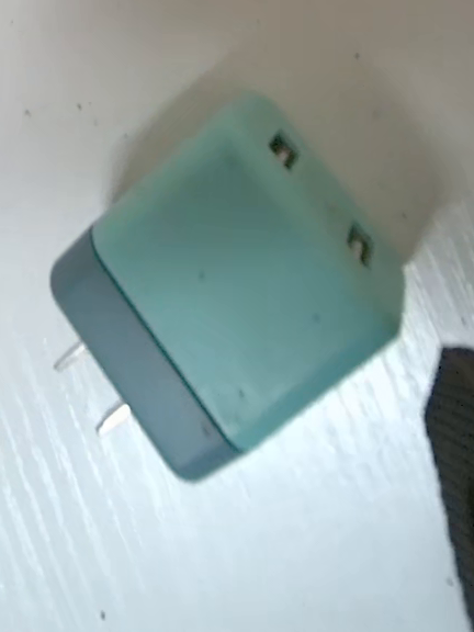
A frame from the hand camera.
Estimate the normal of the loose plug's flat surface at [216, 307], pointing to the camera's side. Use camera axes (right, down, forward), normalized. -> (-0.23, 0.36, -0.91)
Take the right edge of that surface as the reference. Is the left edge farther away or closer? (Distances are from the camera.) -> Farther away
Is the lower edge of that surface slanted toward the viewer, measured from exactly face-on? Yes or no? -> No
